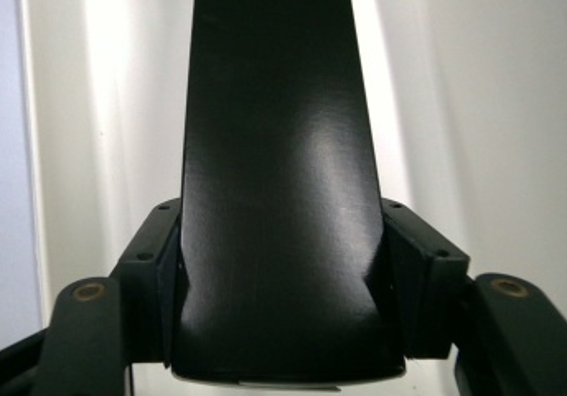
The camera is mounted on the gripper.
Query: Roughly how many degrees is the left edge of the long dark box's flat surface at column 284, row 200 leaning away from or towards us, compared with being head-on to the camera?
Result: Towards us by 6°
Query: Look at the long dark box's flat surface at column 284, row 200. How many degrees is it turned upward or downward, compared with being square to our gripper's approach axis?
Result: Upward by 33°
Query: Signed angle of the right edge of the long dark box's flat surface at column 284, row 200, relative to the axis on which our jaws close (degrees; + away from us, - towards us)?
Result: -1
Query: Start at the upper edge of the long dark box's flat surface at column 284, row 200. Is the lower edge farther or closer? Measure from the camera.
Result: Closer
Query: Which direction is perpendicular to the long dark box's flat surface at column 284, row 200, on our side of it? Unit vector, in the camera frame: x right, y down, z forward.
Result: [0.09, -0.26, -0.96]
